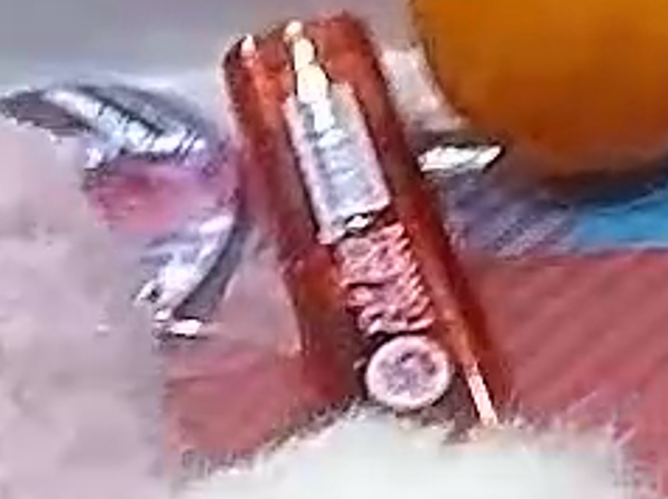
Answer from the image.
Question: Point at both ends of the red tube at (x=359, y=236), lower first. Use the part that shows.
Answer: (x=441, y=447) and (x=276, y=25)

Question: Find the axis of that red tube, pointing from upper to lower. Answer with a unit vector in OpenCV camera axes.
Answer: x=0.28, y=0.74, z=-0.62

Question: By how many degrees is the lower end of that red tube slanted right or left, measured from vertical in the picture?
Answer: Right by 21°.

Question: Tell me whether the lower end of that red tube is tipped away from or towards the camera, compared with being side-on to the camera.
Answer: Towards the camera.

